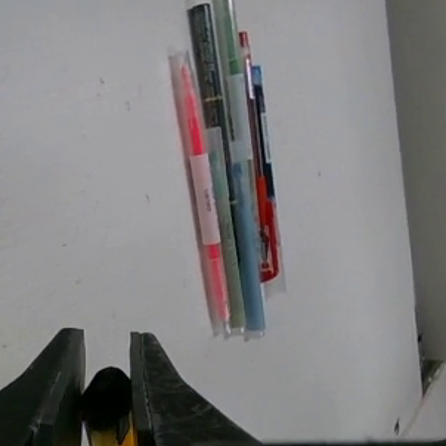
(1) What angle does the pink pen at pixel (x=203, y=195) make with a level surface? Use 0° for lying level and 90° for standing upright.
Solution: 0°.
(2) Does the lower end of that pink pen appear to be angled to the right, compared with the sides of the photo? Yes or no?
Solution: Yes.
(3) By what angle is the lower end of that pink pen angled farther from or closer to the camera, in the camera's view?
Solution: 8° farther.
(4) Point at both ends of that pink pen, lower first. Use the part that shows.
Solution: (x=223, y=331) and (x=181, y=52)
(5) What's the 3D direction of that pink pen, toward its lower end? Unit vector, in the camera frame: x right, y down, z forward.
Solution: (0.15, 0.97, 0.17)
